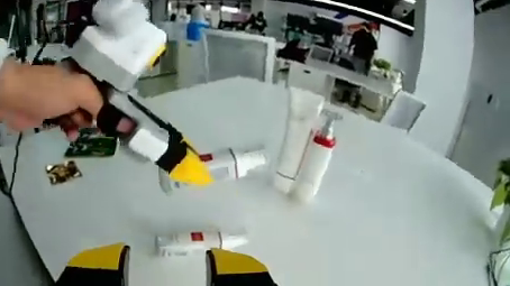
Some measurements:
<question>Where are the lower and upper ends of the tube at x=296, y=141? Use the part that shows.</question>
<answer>x=280, y=191 and x=308, y=90</answer>
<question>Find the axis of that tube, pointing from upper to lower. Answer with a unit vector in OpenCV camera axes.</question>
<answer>x=-0.20, y=0.89, z=0.41</answer>
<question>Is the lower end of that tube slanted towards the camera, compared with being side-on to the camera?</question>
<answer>no</answer>
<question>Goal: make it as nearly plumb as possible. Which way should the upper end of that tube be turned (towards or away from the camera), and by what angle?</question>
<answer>turn it 2 degrees towards the camera</answer>
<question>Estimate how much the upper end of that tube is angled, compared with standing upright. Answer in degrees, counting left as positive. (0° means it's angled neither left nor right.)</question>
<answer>1</answer>
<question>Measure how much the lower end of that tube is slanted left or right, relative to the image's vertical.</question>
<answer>15 degrees left</answer>
